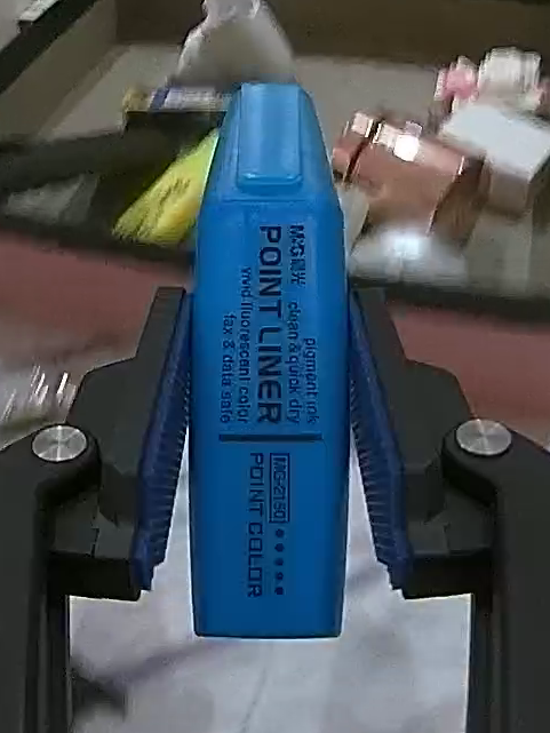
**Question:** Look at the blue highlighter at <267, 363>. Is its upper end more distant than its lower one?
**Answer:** yes

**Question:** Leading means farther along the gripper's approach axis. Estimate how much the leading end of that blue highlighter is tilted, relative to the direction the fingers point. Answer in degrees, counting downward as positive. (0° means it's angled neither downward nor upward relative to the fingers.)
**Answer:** -39

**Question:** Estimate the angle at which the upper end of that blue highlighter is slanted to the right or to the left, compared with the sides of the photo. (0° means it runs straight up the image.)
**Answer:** 0°

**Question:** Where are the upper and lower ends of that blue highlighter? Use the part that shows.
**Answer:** <266, 84> and <267, 638>

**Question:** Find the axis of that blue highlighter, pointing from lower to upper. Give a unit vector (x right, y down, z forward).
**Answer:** (-0.01, -0.96, 0.30)

